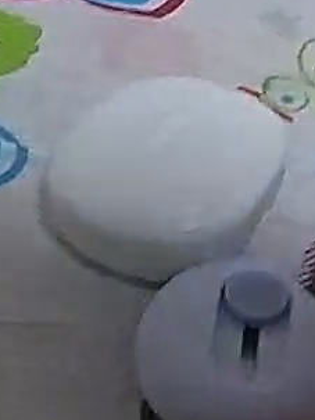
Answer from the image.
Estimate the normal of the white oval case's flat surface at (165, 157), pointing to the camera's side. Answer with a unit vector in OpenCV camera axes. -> x=0.05, y=-0.67, z=-0.74
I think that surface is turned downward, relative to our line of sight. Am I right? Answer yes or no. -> No
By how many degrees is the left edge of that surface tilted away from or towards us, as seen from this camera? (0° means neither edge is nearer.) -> Towards us by 4°
